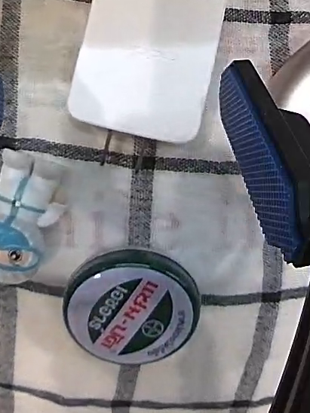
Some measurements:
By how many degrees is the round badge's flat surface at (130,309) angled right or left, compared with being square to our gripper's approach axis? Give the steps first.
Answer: Normal (right, down, forward): [0.01, 0.25, -0.97]
Fingers: [-0.08, -0.72, 0.69]
Result: left by 6°
